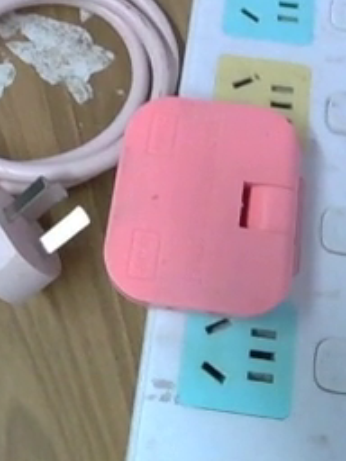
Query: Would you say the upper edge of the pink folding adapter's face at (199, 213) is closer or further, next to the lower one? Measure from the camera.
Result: Further
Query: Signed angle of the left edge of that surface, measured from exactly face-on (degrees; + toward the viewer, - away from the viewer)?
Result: 3
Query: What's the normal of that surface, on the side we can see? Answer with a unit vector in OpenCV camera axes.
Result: [0.01, -0.21, -0.98]
